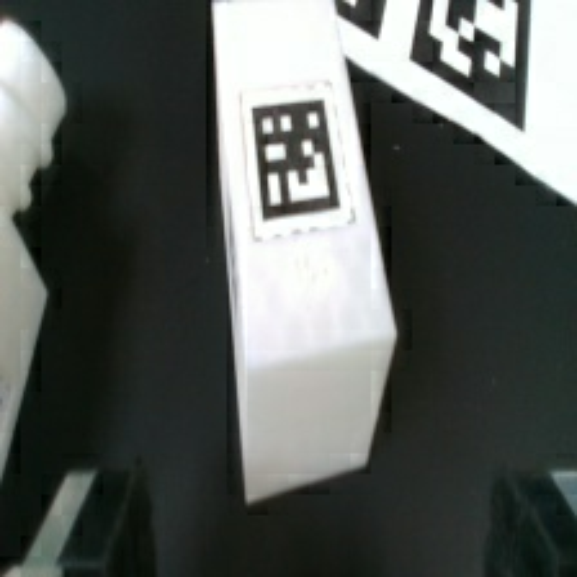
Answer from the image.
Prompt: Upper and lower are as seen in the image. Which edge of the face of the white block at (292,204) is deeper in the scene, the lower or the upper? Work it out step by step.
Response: Normal (right, down, forward): x=0.10, y=-0.46, z=-0.88
Result: the upper edge

